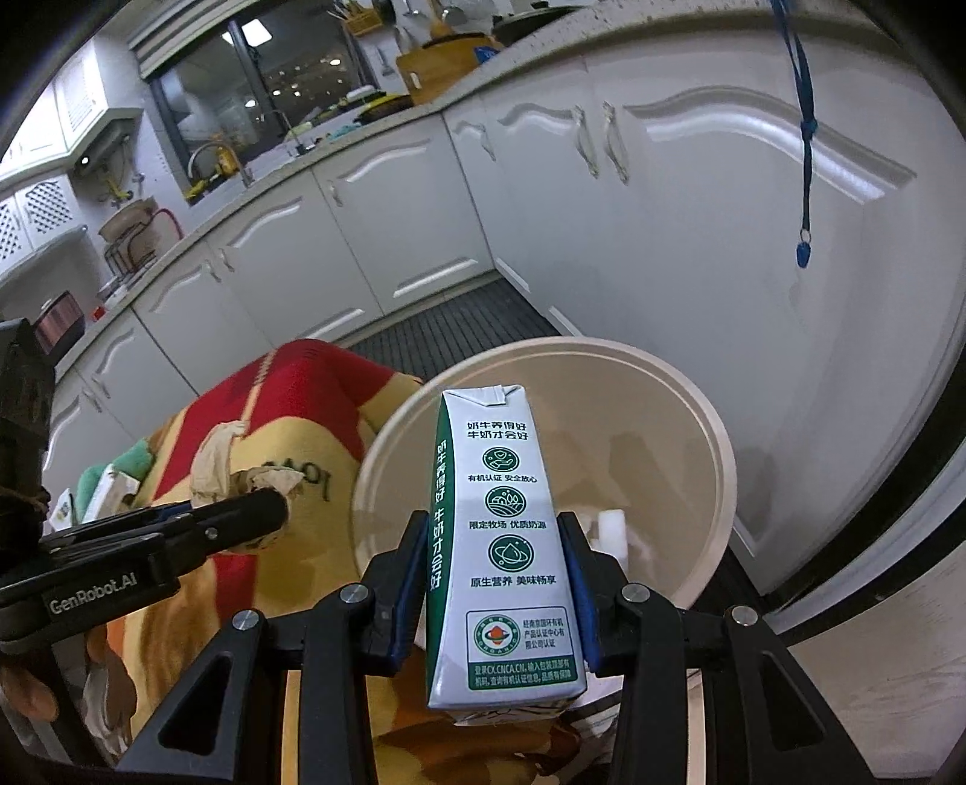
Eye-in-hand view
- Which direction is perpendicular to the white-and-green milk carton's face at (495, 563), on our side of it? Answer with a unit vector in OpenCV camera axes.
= x=0.06, y=-0.83, z=-0.56
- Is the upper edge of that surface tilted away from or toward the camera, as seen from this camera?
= Away from the camera
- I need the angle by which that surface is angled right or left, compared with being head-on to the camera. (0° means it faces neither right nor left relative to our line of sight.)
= Right by 5°
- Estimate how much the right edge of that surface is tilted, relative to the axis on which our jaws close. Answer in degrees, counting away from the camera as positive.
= 3
